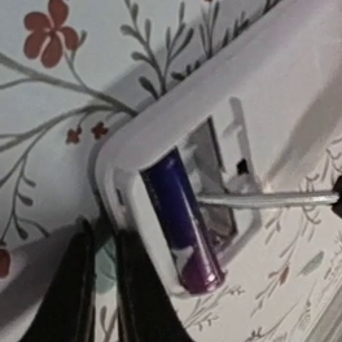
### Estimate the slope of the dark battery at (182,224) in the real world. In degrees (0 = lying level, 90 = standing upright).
8°

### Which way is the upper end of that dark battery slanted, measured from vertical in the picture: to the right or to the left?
left

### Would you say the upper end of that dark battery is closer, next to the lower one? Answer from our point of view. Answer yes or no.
yes

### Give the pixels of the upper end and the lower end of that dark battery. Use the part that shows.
(158,155) and (205,293)

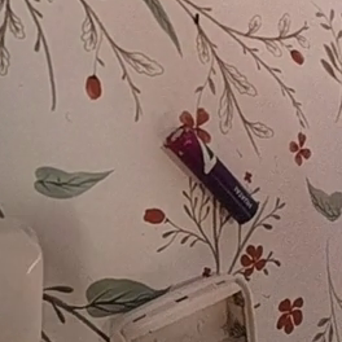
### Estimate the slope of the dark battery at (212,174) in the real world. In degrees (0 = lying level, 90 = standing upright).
1°

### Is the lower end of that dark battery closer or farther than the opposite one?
farther

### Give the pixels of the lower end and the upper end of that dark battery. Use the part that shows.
(252,217) and (171,133)

